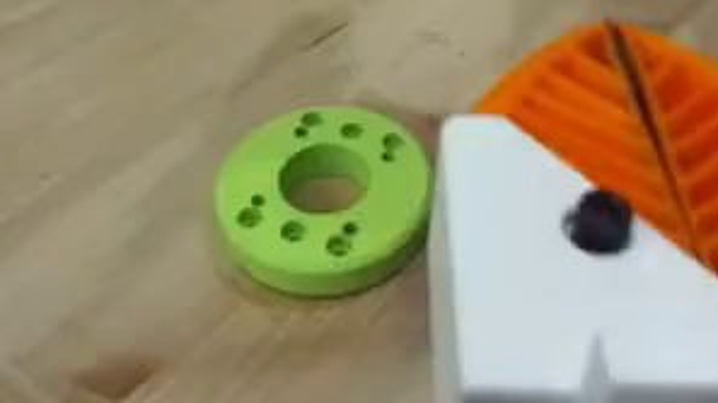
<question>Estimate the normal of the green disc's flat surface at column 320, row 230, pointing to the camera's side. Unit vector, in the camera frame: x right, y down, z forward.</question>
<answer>[-0.04, -0.63, -0.77]</answer>
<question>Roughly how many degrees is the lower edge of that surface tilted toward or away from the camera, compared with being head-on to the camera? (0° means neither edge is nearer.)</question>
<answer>toward the camera by 38 degrees</answer>
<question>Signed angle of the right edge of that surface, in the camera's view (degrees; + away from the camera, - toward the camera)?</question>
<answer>-5</answer>
